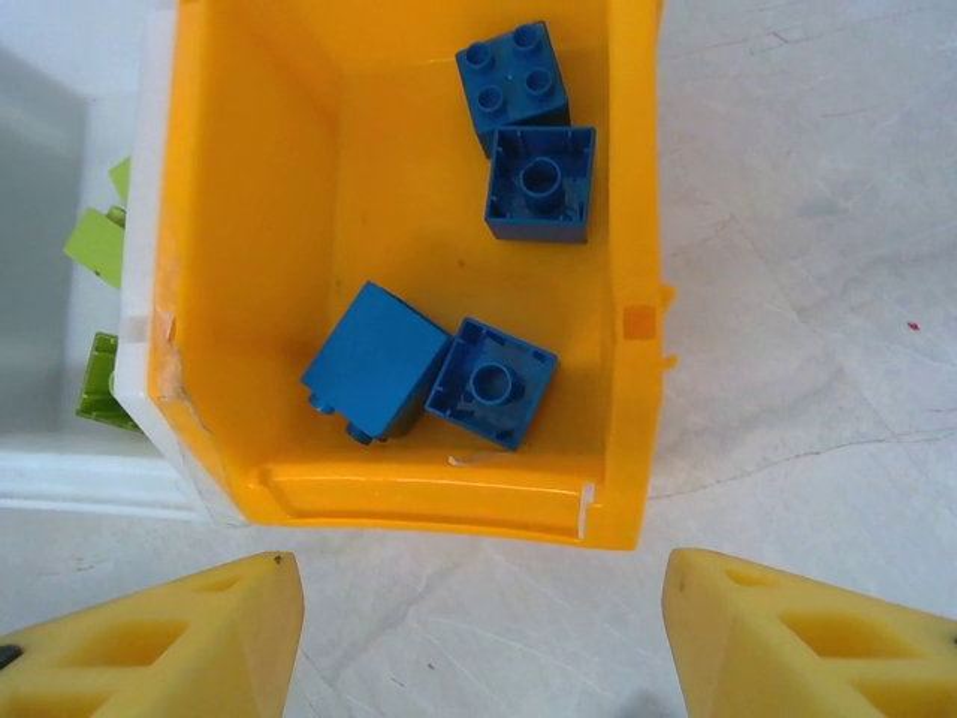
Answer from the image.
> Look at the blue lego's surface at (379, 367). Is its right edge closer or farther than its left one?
closer
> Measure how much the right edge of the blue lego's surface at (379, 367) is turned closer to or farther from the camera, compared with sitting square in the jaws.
9 degrees closer
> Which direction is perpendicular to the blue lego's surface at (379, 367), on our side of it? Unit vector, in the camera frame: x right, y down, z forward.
[-0.16, -0.09, -0.98]
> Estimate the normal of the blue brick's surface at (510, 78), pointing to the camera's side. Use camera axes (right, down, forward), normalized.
[-0.22, -0.09, -0.97]
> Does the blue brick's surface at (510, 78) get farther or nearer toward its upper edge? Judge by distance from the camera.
farther
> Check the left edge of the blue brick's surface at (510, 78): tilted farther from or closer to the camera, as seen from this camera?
farther
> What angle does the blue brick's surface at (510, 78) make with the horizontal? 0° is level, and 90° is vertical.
1 degree
